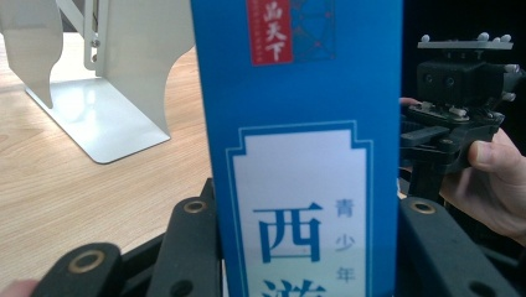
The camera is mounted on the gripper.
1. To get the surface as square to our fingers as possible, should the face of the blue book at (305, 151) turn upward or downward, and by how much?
0 degrees
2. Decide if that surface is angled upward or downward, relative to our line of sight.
downward
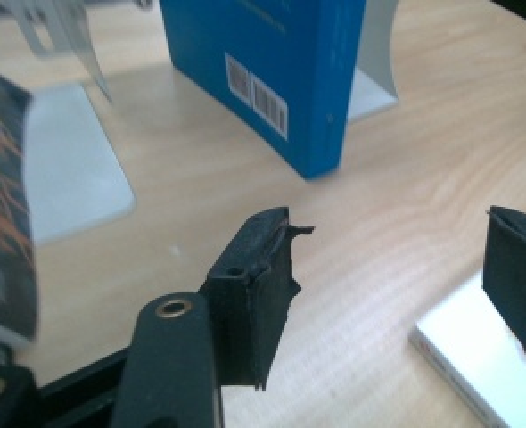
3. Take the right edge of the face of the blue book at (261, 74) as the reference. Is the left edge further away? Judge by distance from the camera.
yes
